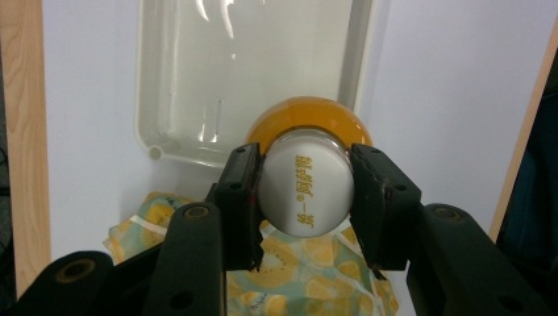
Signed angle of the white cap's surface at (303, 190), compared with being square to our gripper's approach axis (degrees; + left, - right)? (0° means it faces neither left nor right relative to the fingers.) 4
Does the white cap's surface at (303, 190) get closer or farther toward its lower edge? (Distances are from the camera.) Farther.
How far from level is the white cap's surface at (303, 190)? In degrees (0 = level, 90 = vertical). 3 deg.
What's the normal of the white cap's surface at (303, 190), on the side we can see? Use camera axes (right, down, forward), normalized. (-0.07, 0.19, -0.98)
